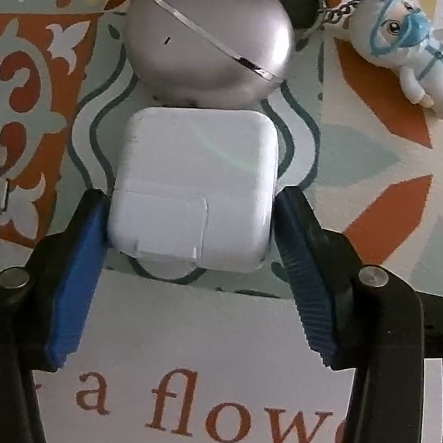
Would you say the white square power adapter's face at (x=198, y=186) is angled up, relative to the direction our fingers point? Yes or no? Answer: yes
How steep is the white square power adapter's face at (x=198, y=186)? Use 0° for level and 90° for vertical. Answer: 7 degrees
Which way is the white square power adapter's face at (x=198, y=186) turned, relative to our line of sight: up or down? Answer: up
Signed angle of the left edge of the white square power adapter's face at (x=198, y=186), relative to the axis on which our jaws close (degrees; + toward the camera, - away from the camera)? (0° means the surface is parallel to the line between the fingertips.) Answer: -2
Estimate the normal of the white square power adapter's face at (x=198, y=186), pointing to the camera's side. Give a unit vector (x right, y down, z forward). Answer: x=0.03, y=-0.10, z=-0.99
